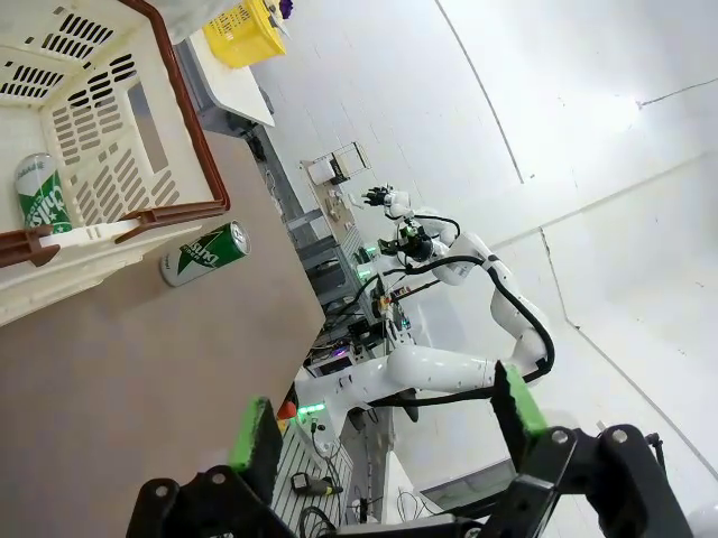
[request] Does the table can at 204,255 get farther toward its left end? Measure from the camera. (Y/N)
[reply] Y
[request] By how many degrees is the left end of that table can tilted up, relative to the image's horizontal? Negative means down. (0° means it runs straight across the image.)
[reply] -26
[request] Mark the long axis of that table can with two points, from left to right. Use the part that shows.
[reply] 162,276 and 247,235
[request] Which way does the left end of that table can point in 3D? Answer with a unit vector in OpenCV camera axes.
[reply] x=-0.92, y=0.36, z=0.12
